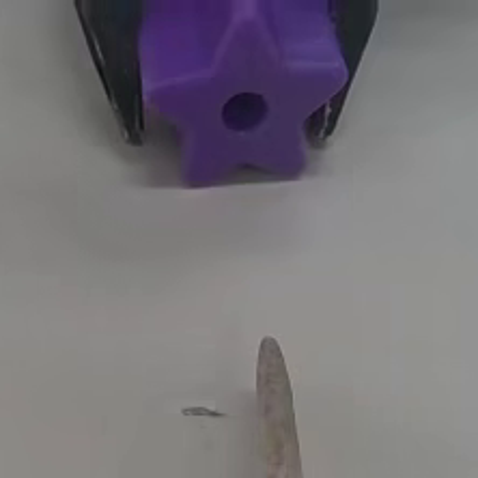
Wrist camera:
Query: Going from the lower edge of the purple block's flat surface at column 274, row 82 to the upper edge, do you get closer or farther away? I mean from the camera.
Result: Closer
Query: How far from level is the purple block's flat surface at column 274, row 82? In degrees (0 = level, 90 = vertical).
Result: 88 deg
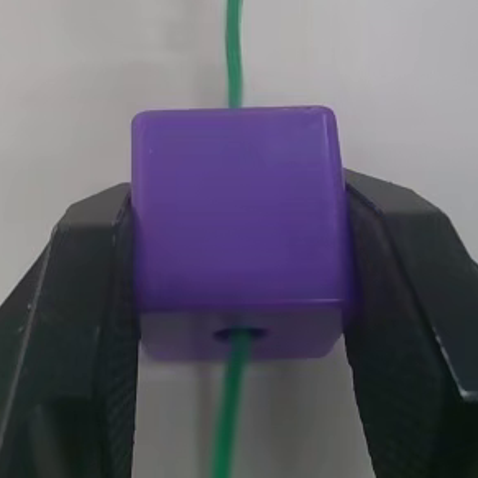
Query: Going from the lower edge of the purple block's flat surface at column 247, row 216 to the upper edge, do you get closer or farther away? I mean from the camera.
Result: Farther away
